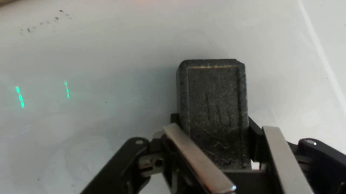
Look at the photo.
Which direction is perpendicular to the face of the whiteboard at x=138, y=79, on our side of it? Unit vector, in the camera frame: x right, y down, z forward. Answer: x=0.02, y=-0.06, z=-1.00
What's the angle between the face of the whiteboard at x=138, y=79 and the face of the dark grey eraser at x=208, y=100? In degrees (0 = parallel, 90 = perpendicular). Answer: 3°
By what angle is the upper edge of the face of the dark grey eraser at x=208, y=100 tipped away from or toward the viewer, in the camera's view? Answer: 5° away from the viewer
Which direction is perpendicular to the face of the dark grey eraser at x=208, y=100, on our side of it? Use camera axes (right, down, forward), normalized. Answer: x=0.05, y=-0.10, z=-0.99
